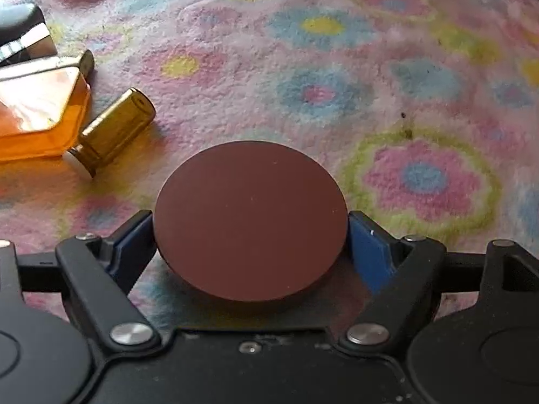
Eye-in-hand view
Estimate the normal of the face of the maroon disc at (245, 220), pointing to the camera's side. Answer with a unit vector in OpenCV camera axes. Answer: x=0.03, y=-0.49, z=-0.87
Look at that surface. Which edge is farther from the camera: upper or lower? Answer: upper
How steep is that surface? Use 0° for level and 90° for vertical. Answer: 5°
